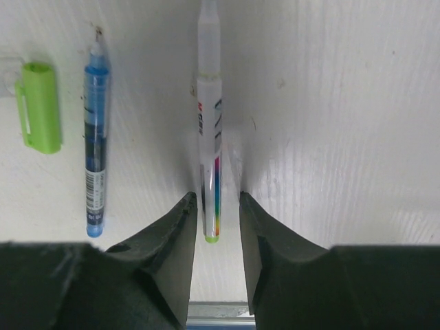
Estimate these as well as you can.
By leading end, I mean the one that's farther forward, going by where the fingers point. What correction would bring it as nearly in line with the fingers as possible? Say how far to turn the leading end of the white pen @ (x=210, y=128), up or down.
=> turn it down by 73°
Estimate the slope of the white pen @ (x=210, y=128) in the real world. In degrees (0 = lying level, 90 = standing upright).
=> 4°
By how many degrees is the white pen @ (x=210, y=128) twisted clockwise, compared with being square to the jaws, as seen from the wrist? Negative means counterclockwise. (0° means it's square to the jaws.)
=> 1
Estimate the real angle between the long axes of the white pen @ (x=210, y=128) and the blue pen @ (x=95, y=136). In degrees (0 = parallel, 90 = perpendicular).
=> 16°
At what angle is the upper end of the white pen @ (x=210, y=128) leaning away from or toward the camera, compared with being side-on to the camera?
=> toward by 31°
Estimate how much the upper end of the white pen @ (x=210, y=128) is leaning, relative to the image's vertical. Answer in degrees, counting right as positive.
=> 0
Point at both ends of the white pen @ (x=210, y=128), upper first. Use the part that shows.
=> (x=209, y=0) and (x=211, y=243)
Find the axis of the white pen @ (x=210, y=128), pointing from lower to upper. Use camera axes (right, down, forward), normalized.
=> [0.01, -0.83, -0.55]
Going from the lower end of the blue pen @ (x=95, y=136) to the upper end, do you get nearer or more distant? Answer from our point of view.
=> nearer
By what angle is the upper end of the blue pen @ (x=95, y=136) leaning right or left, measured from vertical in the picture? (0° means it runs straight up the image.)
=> right by 1°
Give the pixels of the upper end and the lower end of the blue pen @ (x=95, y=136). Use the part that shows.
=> (x=98, y=28) and (x=94, y=237)
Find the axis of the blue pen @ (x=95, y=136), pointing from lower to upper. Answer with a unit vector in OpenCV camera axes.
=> [0.28, -0.77, -0.57]
